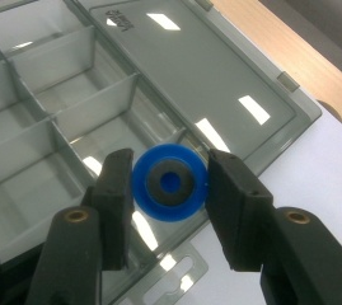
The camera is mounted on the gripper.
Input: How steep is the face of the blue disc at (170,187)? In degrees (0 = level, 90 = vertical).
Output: 27 deg
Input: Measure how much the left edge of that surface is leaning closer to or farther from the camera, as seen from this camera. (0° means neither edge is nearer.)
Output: 3 deg closer
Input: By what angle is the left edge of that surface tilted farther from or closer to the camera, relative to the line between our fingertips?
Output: 3 deg farther
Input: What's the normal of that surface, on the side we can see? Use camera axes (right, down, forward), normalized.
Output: (0.06, -0.01, -1.00)
